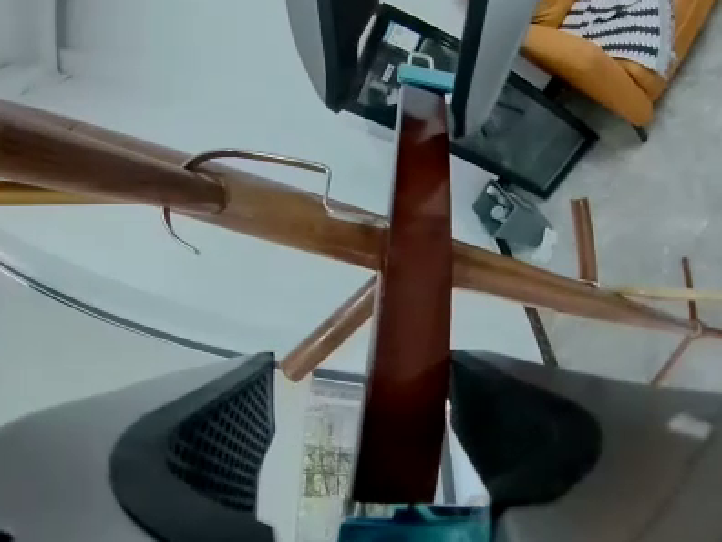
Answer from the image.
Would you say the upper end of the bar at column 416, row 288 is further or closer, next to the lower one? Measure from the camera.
Further
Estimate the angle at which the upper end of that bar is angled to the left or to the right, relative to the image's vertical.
4° to the right
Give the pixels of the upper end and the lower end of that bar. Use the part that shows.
column 423, row 86 and column 390, row 507
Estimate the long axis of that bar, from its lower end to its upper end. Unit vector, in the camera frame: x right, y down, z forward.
x=0.16, y=-0.91, z=0.38
